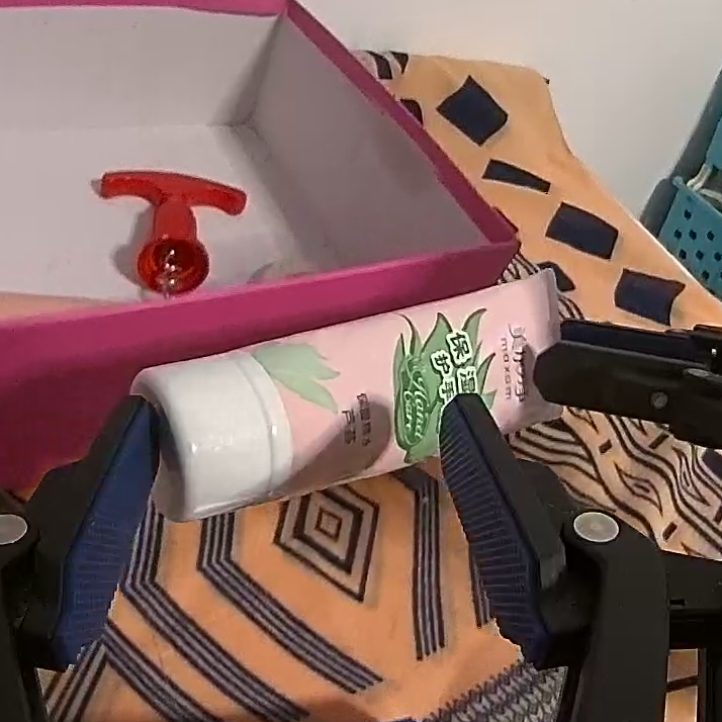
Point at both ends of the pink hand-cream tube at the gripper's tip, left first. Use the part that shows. (143, 467) and (568, 312)
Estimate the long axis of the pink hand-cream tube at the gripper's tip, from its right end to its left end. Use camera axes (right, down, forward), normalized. (-0.79, 0.26, -0.56)
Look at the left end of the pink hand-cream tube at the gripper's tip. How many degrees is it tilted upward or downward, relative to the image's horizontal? 20° downward
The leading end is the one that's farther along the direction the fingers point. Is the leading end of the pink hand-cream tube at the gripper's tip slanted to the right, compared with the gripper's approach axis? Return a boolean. True
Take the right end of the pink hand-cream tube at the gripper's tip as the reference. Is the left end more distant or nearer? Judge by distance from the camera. Nearer
